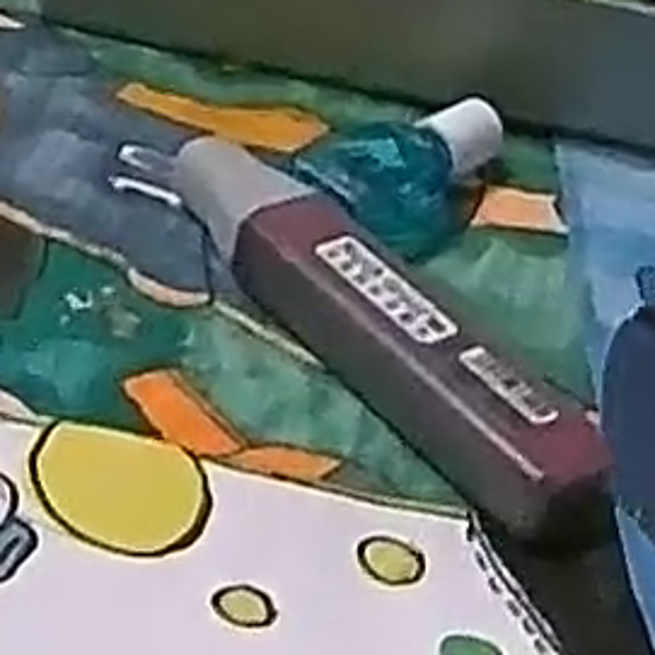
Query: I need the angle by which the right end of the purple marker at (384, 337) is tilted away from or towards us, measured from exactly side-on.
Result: towards us by 38 degrees
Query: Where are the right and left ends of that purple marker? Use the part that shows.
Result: (597, 526) and (171, 145)
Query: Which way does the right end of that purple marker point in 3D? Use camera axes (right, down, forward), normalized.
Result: (0.57, 0.54, -0.62)
